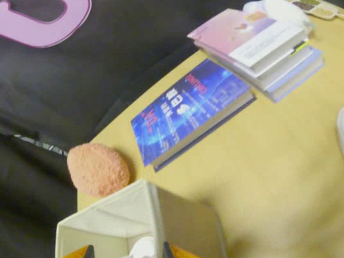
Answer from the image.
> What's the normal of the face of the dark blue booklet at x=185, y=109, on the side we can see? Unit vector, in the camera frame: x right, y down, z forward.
(-0.58, -0.45, -0.68)
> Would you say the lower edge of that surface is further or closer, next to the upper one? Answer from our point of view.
Closer
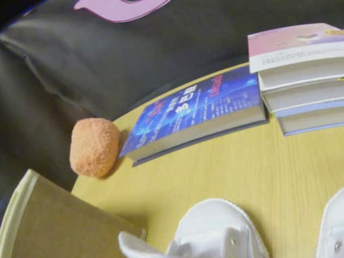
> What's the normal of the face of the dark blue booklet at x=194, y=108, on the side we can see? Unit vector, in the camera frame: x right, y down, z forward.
(-0.61, -0.64, -0.46)
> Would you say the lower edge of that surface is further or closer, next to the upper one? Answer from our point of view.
Closer
